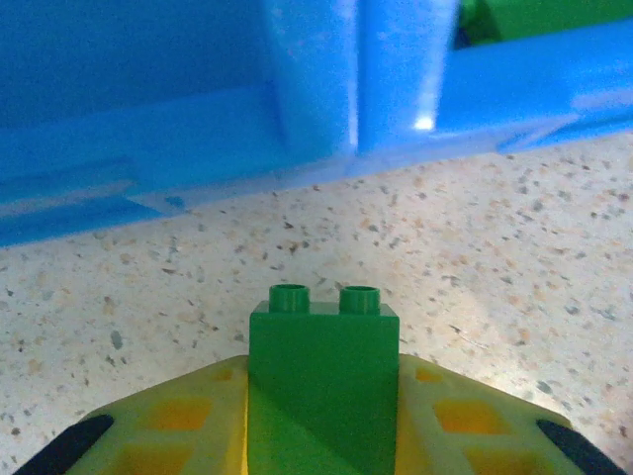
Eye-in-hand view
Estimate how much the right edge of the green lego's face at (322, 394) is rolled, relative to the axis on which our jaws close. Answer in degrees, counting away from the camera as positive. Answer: 2
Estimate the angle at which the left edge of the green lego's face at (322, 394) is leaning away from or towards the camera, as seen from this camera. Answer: Towards by 1 degree
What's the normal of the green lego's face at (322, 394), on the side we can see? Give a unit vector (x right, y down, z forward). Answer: (0.01, -0.01, -1.00)
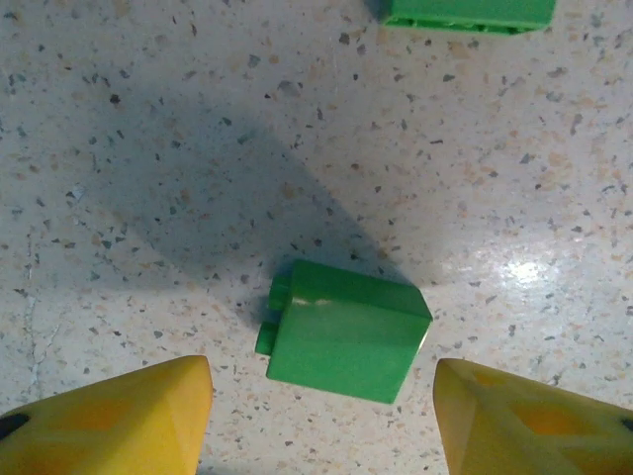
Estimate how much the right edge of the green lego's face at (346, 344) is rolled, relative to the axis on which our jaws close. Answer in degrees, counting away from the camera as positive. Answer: 1
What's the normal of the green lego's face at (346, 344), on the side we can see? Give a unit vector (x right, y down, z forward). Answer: (-0.01, 0.39, -0.92)
